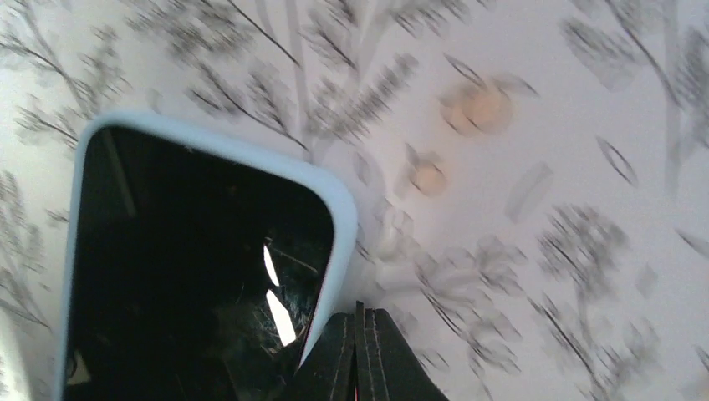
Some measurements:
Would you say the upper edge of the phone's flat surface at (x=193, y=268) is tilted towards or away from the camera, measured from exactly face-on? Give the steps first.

Normal (right, down, forward): (-0.23, 0.18, -0.96)
Result: Towards the camera.

